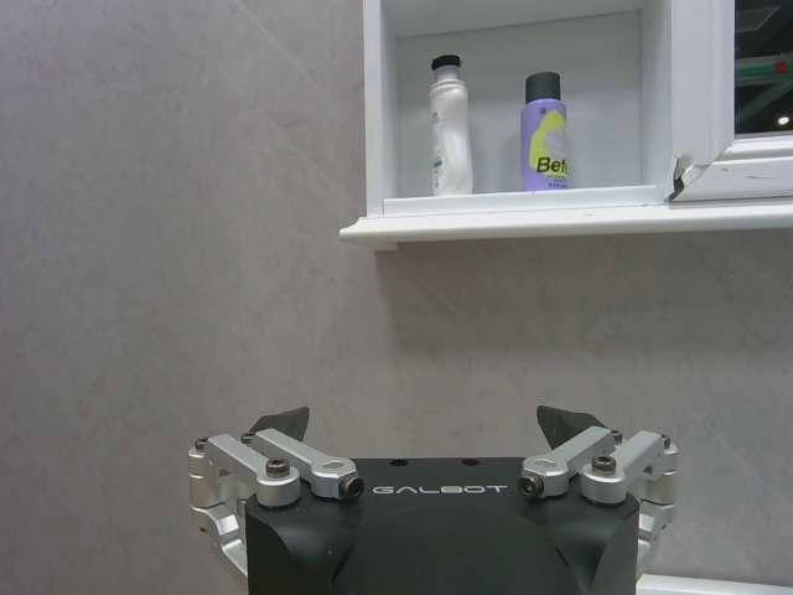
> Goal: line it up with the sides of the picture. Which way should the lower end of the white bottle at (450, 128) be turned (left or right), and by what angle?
turn it 2° left
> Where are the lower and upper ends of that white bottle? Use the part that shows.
(452, 194) and (447, 55)
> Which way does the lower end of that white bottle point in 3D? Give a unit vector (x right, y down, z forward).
[0.03, 1.00, -0.02]
